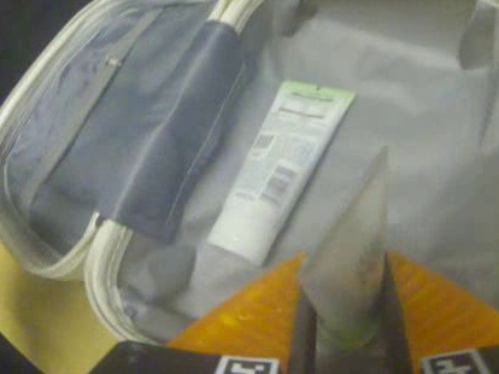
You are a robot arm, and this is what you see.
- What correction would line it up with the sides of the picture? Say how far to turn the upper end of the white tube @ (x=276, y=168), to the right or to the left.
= turn it left by 26 degrees
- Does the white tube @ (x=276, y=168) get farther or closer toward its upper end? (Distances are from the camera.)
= farther
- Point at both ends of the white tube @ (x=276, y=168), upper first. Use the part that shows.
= (x=319, y=78) and (x=233, y=258)
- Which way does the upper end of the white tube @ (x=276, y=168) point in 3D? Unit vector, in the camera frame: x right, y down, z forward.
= [0.39, -0.88, 0.26]
